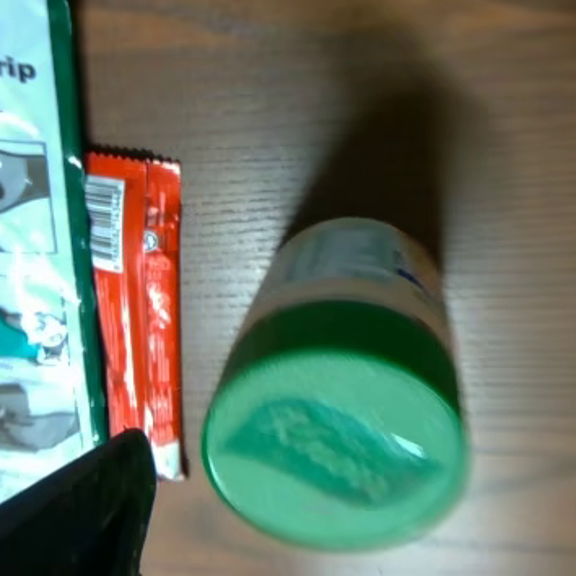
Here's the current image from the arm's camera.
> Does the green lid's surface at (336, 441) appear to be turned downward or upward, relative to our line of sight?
down
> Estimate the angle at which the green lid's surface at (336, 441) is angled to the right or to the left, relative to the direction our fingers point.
2° left
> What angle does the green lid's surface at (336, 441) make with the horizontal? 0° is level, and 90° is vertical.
8°
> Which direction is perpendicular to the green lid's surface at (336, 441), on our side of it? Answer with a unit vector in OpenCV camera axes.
(-0.20, 0.34, -0.92)
